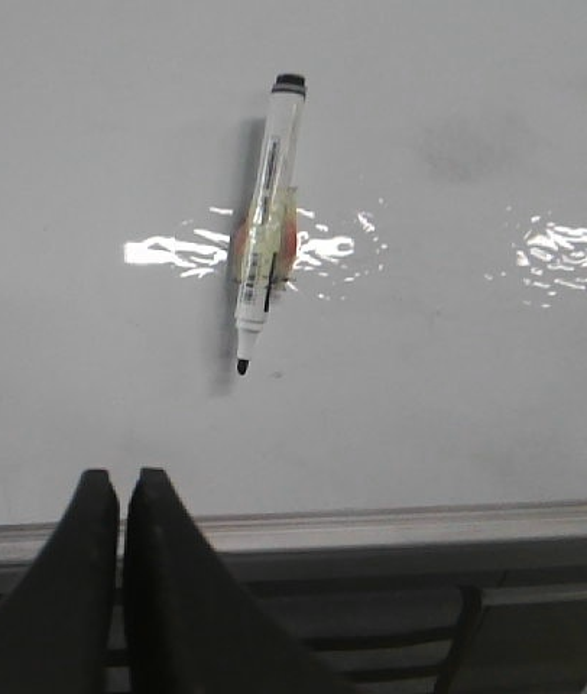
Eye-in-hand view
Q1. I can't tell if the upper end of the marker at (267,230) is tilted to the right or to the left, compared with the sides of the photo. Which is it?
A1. right

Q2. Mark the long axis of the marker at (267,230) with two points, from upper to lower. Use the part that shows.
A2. (292,75) and (245,374)

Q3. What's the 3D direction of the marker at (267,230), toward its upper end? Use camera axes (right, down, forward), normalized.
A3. (0.16, -0.98, -0.11)

